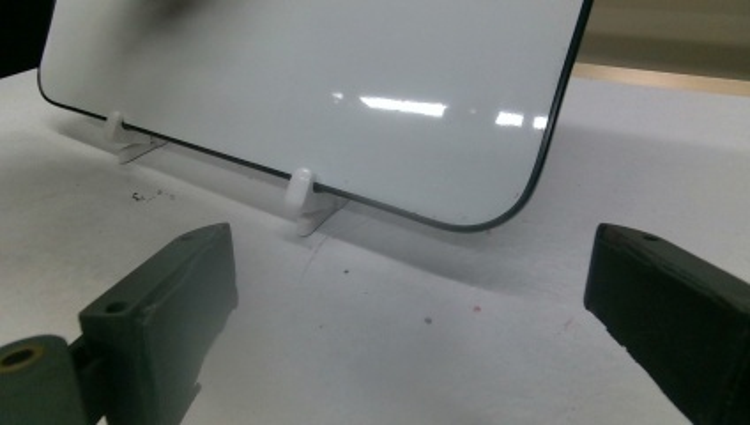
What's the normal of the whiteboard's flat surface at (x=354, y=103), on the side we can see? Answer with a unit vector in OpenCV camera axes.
[-0.41, -0.06, -0.91]
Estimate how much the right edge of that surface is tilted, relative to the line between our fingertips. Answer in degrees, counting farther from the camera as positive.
-25
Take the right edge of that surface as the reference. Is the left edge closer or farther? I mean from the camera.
Farther
